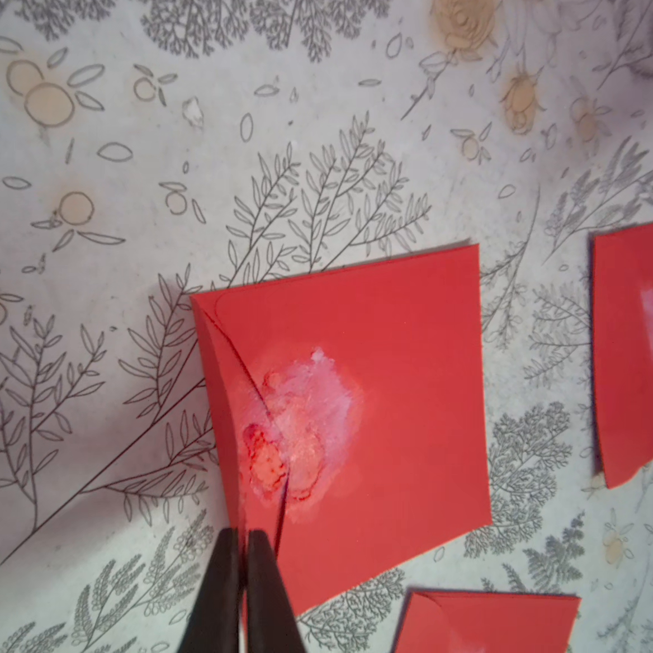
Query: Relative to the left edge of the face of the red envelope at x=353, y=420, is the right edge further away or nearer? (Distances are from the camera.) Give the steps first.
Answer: Normal (right, down, forward): [0.53, 0.11, -0.84]
Result: further away
